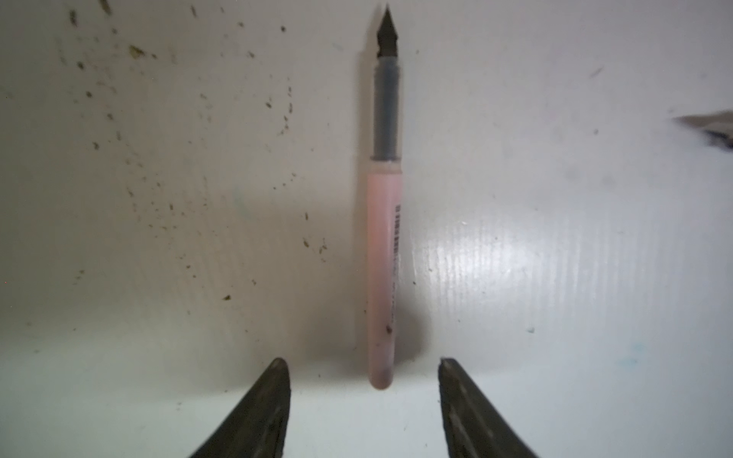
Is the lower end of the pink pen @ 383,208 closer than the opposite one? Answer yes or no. No
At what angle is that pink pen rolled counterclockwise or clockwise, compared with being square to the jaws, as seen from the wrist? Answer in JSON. {"direction": "none", "degrees": 0}
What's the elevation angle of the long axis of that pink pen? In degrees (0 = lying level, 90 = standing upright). 1°
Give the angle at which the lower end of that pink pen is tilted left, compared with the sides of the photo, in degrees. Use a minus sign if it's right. 1
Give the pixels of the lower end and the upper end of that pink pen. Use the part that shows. 379,389 and 388,7
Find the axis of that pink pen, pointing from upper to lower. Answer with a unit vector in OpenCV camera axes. [-0.01, 0.96, 0.27]
